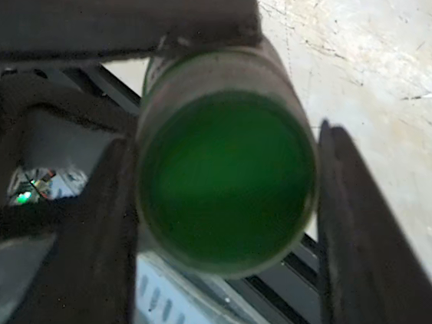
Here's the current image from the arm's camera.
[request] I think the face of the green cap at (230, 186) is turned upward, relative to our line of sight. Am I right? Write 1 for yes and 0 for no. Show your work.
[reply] Normal (right, down, forward): [0.06, 0.56, -0.82]
Result: 0
